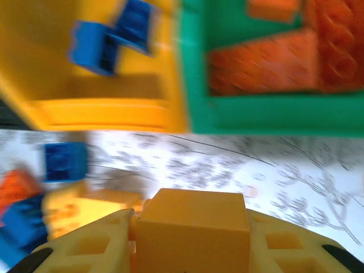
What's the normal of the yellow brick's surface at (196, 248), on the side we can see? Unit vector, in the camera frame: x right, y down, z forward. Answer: x=-0.14, y=0.17, z=-0.98
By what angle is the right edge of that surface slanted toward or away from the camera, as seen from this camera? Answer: 6 degrees toward the camera
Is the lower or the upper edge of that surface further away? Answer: the lower edge
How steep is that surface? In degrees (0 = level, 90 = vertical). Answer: 10 degrees
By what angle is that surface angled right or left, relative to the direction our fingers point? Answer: 8 degrees left
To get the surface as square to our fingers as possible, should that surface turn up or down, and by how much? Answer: turn it 15 degrees down
